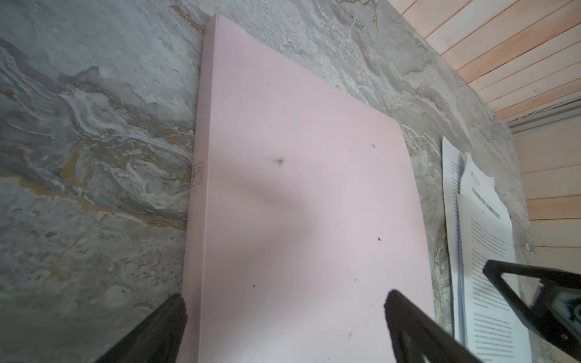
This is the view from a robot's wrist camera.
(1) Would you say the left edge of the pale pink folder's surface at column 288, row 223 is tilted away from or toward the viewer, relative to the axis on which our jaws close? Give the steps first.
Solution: Normal (right, down, forward): x=0.56, y=-0.23, z=-0.80
Line between the fingertips: x=1.00, y=0.00, z=0.04
Result: toward
